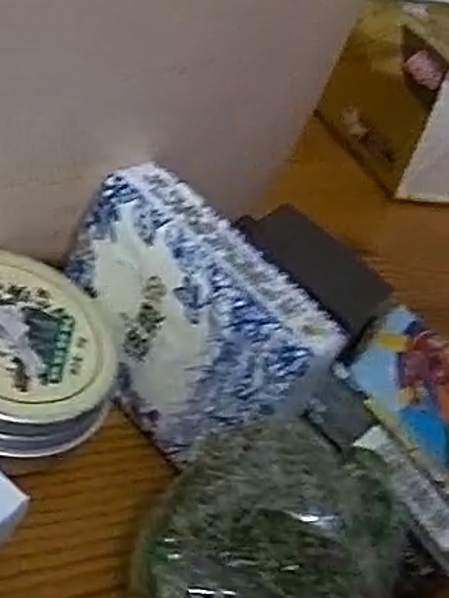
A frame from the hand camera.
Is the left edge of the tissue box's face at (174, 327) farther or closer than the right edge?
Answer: Farther
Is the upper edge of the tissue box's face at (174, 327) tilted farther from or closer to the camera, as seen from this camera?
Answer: Closer
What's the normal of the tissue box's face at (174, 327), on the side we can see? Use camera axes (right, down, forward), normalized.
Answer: x=-0.53, y=0.15, z=-0.83
